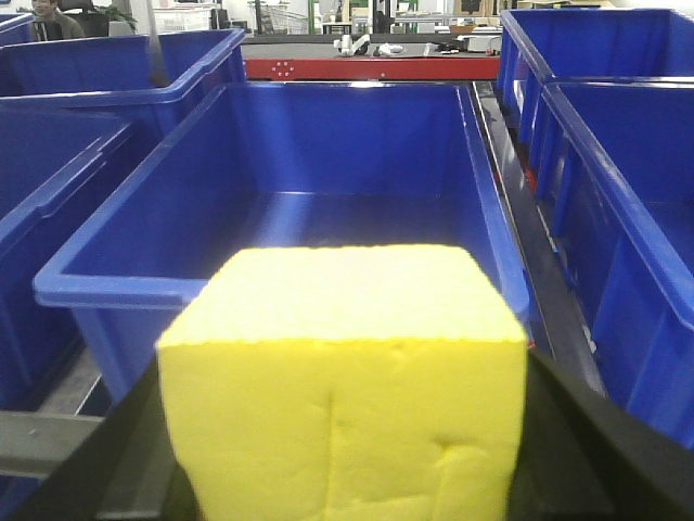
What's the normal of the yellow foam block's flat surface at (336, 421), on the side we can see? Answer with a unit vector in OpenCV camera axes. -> [0.03, 0.42, -0.91]
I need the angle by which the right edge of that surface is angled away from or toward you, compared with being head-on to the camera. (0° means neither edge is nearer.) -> 1 deg away
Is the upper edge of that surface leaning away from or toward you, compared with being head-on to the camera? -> toward
